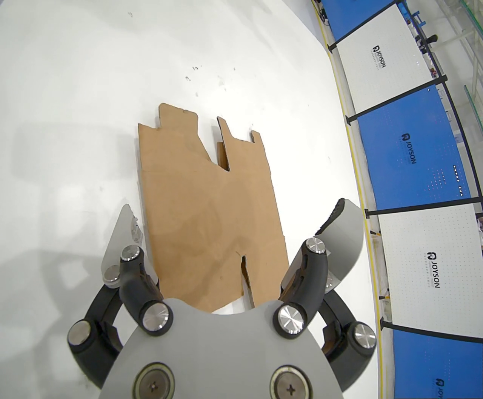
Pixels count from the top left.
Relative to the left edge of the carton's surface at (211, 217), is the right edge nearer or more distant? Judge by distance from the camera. more distant
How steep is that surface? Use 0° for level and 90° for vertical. 2 degrees
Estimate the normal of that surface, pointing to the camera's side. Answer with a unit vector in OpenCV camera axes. x=0.67, y=-0.14, z=-0.73
